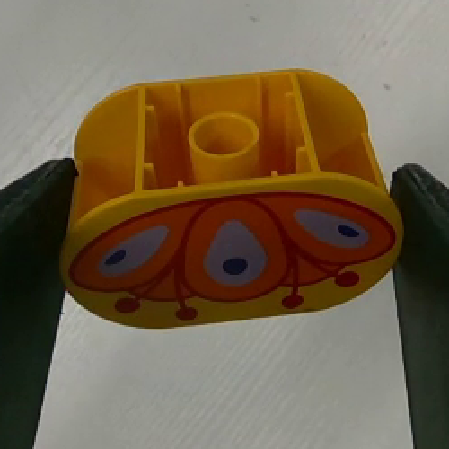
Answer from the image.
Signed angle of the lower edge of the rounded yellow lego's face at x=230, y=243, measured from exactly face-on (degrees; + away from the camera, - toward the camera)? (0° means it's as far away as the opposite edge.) 51
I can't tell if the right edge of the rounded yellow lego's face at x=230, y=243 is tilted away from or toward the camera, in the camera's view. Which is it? Away from the camera.
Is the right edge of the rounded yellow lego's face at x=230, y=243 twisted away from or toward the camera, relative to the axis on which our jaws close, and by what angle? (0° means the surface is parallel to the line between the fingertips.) Away from the camera by 7°.
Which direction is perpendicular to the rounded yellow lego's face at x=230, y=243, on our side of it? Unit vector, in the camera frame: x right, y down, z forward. x=0.09, y=0.76, z=-0.65
